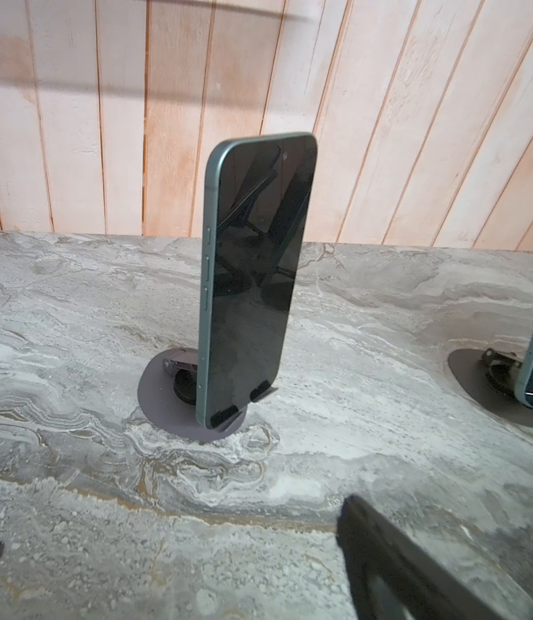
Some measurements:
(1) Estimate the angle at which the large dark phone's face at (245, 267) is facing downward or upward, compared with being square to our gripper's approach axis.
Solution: 3° downward
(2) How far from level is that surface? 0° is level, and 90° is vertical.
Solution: 82°
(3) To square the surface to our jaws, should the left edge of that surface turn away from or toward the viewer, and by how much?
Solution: turn it 38° away from the viewer
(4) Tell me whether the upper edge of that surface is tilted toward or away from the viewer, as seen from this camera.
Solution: toward the viewer
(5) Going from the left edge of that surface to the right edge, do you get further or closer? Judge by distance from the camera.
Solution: further
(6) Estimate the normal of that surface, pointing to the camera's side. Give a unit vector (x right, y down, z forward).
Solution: [0.79, 0.38, -0.49]
